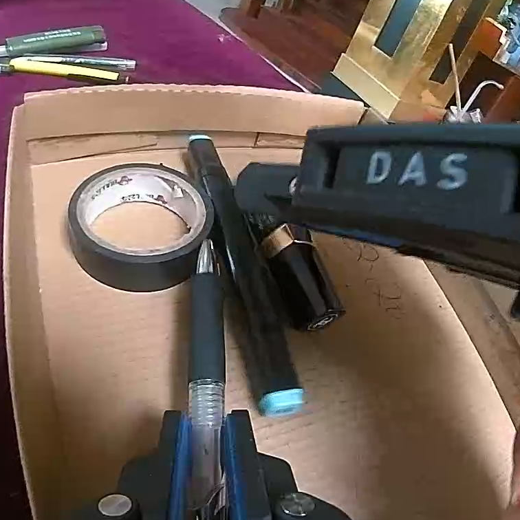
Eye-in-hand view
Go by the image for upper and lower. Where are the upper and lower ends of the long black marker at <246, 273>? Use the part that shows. <200, 133> and <288, 414>
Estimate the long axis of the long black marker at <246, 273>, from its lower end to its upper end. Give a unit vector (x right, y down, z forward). [-0.26, -0.77, 0.58]
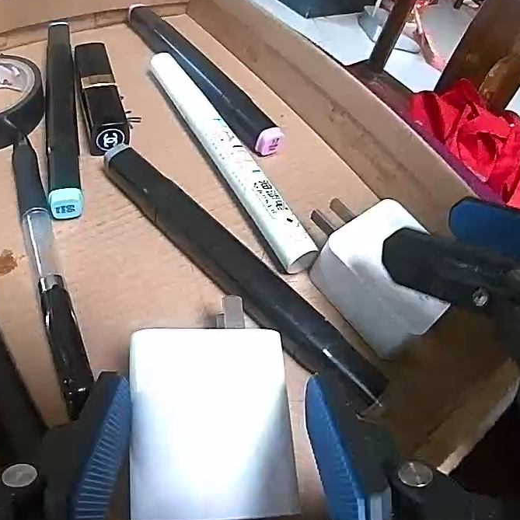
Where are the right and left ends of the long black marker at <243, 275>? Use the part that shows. <378, 396> and <106, 153>
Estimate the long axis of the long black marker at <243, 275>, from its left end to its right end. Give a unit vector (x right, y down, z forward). [0.73, 0.64, -0.24]
